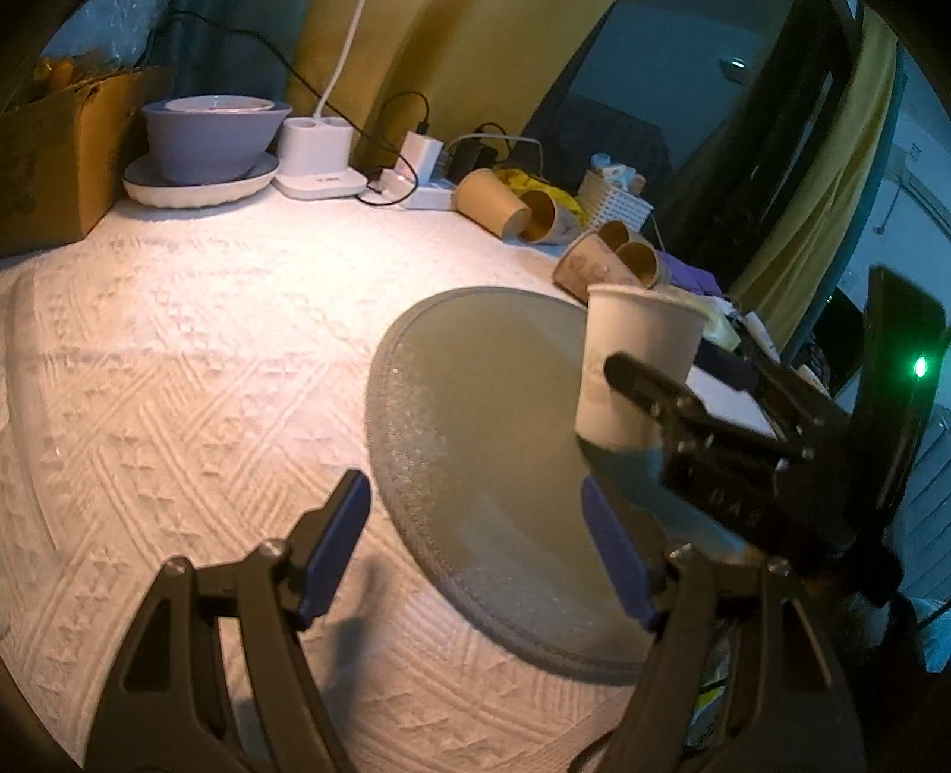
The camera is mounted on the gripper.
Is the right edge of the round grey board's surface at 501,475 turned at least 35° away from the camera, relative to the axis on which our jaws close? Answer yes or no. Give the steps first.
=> Normal (right, down, forward): [0.37, -0.67, -0.65]
Line between the fingertips: [1.00, 0.01, 0.02]
Result: No.
